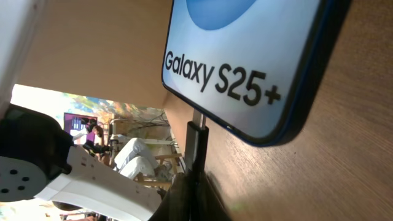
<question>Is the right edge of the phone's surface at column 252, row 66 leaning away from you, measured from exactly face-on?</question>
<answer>No</answer>
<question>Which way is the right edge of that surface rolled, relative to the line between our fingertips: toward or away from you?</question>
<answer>Toward me</answer>
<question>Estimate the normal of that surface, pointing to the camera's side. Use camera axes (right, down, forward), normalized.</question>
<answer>[-0.82, -0.05, -0.58]</answer>
